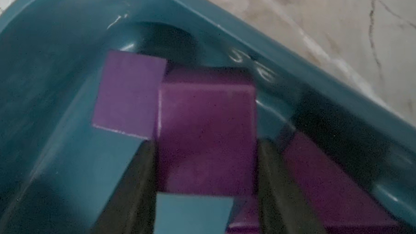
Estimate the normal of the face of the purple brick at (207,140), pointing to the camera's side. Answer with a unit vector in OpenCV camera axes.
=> [-0.03, 0.21, -0.98]
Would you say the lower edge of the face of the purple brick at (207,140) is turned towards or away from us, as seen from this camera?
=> away
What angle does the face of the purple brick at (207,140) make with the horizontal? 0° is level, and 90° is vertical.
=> 12°
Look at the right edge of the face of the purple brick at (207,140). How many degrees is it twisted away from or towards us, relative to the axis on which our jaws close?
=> 2° towards
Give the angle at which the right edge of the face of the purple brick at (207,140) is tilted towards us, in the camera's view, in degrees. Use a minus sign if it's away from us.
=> 2
